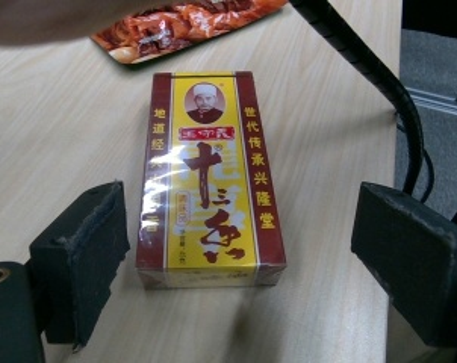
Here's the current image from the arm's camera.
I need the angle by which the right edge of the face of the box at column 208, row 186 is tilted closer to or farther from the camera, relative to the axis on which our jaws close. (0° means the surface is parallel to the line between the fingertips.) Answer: farther by 1 degree
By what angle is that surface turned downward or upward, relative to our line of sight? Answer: up by 34 degrees
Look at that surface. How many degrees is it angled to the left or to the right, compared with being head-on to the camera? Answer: 0 degrees
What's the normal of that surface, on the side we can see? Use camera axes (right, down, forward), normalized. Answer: (0.06, -0.58, -0.82)
